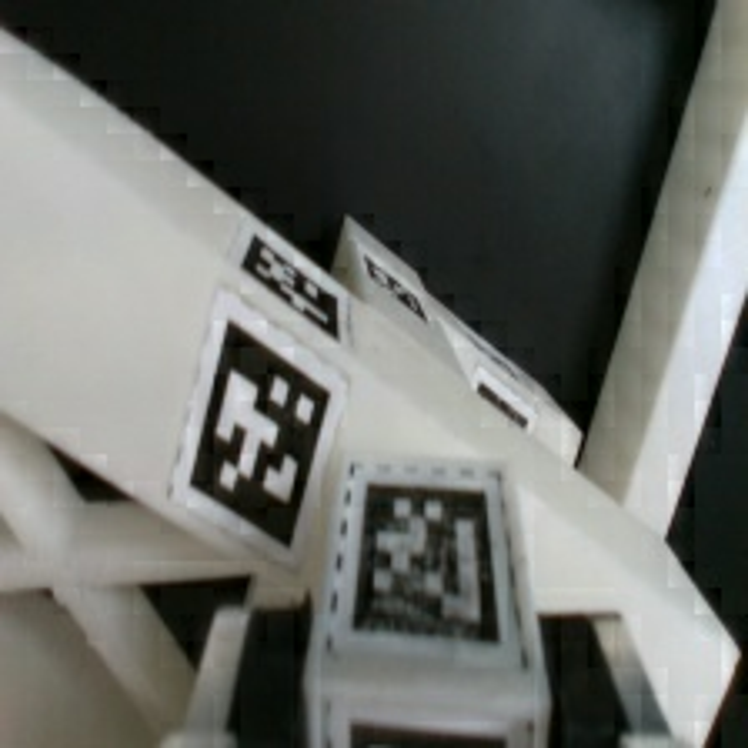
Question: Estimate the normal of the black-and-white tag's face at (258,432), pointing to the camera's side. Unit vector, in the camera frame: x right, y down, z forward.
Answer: (0.10, 0.27, -0.96)

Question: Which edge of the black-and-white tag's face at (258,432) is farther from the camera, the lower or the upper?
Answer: Lower

